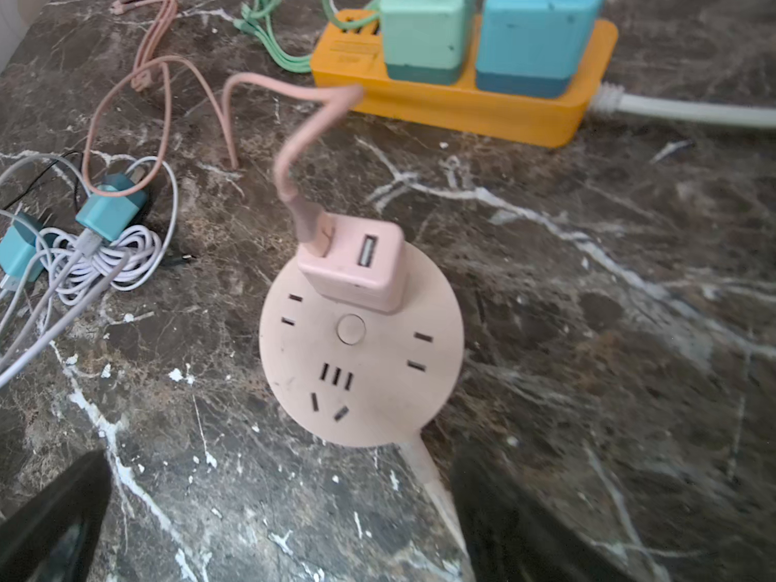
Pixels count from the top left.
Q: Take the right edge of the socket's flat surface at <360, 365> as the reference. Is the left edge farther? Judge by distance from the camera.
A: yes
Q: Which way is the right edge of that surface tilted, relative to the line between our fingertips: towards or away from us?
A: towards
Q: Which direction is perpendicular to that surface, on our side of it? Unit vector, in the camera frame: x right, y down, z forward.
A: x=-0.09, y=-0.26, z=-0.96
